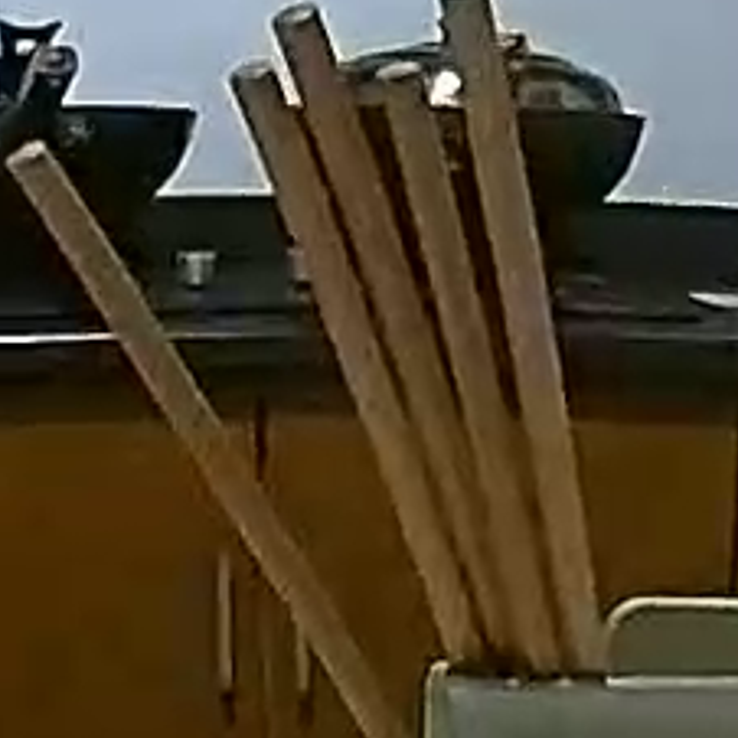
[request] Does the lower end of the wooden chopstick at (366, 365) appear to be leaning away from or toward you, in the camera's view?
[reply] away
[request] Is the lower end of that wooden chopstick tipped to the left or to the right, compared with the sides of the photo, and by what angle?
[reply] 21° right
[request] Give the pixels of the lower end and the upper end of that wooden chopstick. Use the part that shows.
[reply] (475, 667) and (249, 66)
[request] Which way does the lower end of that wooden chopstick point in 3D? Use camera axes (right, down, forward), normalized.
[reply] x=0.31, y=0.84, z=0.44
